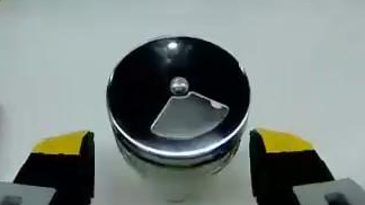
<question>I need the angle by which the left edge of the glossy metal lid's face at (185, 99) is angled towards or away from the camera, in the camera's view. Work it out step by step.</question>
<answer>Normal (right, down, forward): (0.06, -0.32, -0.95)
Result: 4° towards the camera</answer>
